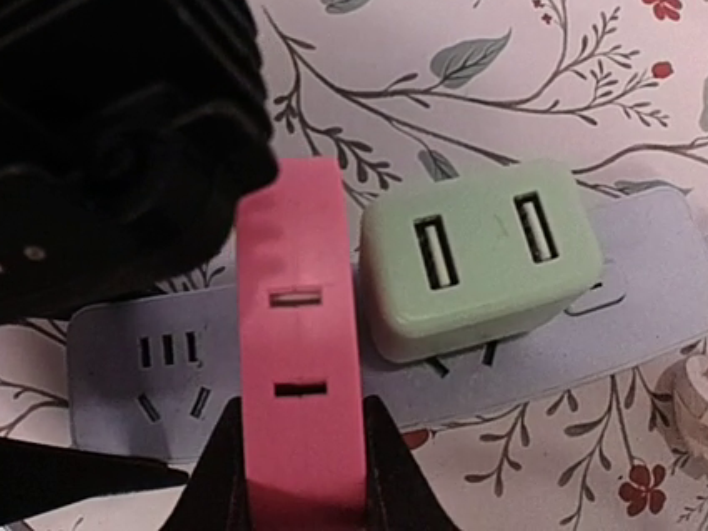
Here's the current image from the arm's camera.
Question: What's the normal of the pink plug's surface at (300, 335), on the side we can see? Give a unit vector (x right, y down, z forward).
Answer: (0.06, -0.20, -0.98)

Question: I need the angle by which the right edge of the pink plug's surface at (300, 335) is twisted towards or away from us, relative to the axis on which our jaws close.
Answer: Towards by 1 degree

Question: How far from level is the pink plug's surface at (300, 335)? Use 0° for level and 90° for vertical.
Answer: 7 degrees

